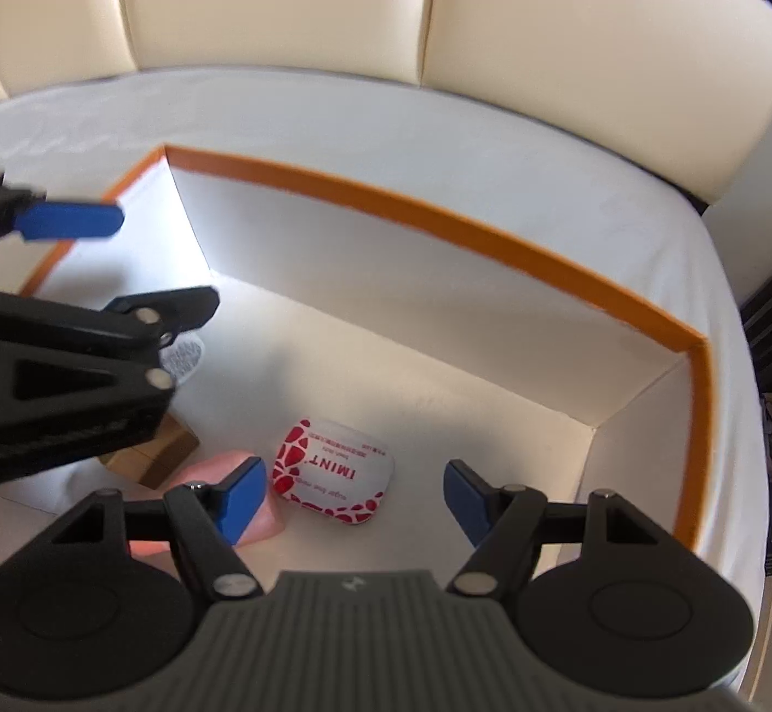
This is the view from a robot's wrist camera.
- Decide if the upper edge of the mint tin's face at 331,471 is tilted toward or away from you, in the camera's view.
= away from me
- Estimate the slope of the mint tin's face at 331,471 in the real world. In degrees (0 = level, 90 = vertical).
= 4°
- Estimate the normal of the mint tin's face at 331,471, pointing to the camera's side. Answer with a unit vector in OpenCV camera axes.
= x=0.15, y=-0.51, z=-0.85
